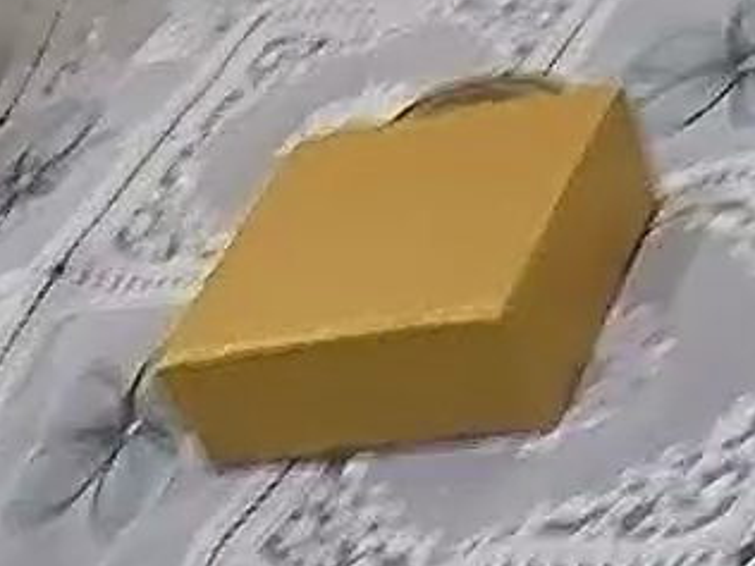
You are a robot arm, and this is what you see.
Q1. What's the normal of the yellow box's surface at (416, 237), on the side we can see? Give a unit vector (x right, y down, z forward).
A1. (-0.39, -0.75, -0.54)

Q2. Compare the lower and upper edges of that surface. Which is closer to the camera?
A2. lower

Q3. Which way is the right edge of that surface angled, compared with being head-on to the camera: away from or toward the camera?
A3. toward

